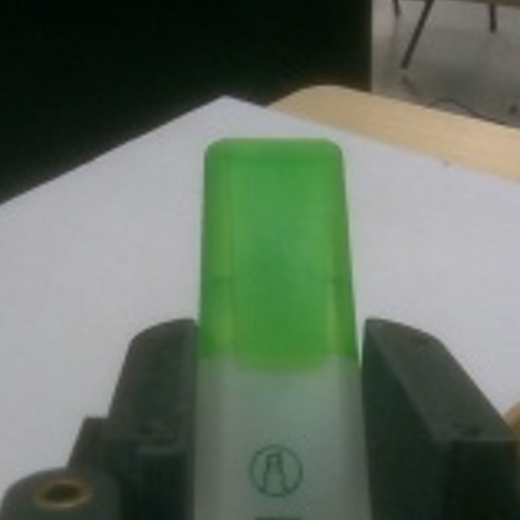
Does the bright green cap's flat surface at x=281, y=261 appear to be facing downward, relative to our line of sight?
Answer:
No
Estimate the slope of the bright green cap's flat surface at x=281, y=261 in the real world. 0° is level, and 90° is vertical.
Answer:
29°
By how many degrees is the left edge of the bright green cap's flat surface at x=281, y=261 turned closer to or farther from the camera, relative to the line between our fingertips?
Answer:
Farther from the camera by 3°
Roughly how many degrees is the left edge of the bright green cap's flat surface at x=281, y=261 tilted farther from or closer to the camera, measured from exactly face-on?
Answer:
Closer to the camera by 3°
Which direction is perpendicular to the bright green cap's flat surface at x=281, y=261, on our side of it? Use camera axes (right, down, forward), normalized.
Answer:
(0.02, -0.47, -0.88)
